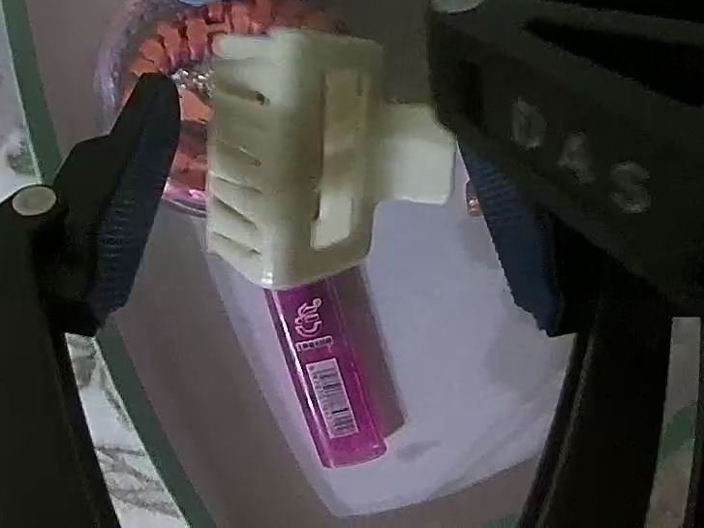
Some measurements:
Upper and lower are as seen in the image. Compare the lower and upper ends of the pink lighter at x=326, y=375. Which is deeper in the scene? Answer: the lower end
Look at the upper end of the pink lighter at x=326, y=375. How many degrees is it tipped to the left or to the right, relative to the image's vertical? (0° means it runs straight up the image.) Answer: to the left by 20°
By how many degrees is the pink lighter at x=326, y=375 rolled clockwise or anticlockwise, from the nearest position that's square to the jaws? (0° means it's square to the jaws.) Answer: anticlockwise by 21°
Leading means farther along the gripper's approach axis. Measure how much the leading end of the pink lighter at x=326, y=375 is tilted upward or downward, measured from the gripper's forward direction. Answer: upward by 53°
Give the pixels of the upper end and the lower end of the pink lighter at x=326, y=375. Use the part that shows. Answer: x=294, y=283 and x=359, y=464
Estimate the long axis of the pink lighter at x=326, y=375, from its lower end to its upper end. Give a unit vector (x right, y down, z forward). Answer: (-0.29, -0.94, -0.19)
